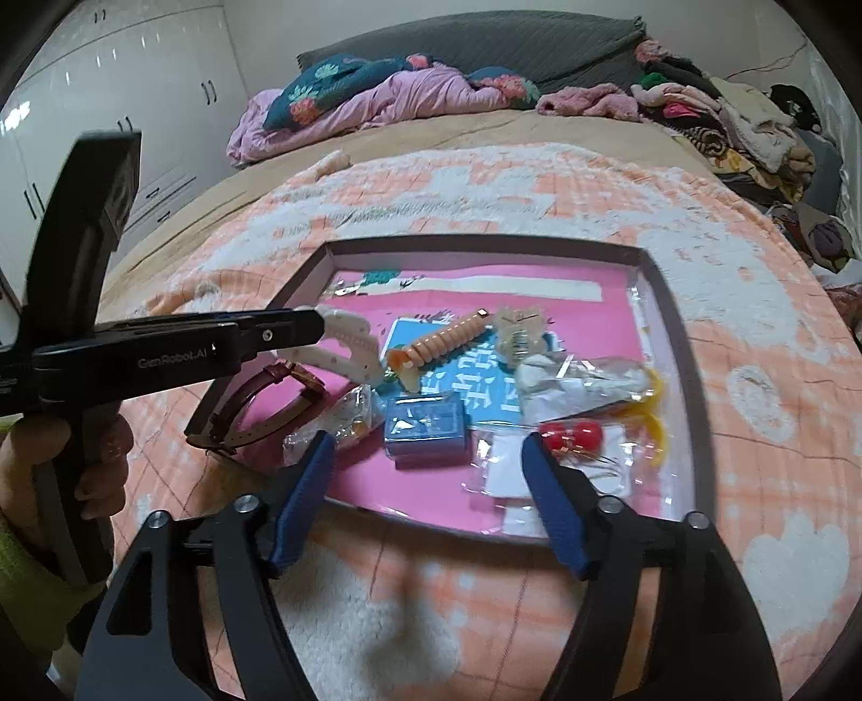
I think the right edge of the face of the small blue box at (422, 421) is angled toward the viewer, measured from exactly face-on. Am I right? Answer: Yes.
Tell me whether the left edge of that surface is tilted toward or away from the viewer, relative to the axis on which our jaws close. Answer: Away.
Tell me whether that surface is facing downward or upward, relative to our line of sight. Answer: Up.
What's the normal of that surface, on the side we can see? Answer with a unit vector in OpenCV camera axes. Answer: (-0.17, -0.59, -0.79)
